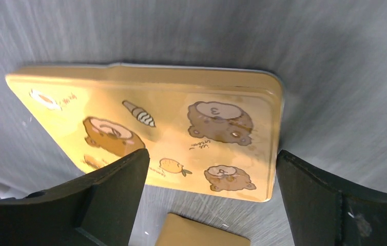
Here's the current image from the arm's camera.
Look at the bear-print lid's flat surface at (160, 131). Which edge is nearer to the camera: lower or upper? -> upper
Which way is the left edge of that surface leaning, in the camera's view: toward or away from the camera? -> away
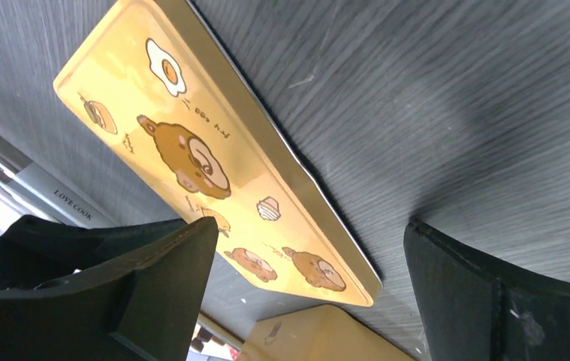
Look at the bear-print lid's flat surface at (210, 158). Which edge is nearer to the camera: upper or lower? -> upper
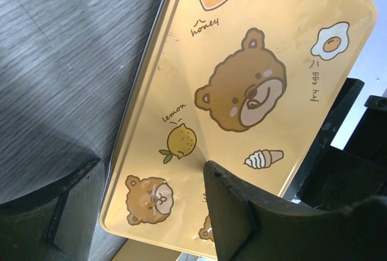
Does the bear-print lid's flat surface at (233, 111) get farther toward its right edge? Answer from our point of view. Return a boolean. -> true
